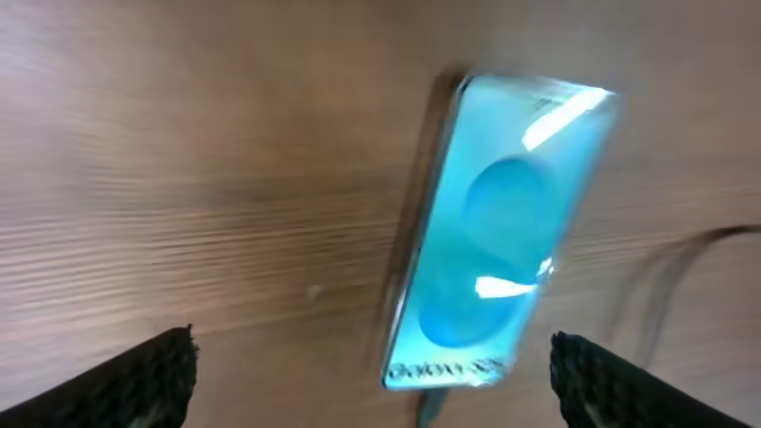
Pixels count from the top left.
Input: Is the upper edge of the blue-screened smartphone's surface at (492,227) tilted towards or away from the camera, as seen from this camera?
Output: towards the camera
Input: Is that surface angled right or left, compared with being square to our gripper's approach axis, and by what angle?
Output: 16 degrees right
